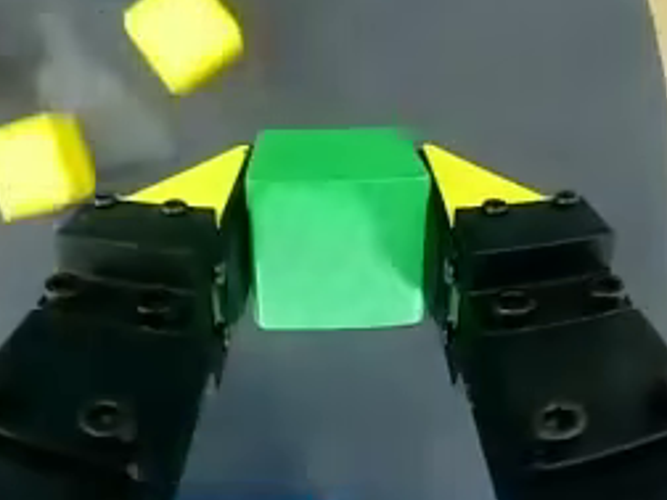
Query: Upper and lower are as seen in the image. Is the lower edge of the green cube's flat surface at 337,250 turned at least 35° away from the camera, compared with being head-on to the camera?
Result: no
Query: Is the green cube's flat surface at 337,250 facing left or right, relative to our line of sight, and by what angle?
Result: 0°
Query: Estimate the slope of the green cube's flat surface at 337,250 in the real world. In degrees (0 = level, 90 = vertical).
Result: 9°
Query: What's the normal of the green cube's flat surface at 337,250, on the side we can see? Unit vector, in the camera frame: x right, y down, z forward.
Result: (0.00, 0.38, -0.93)
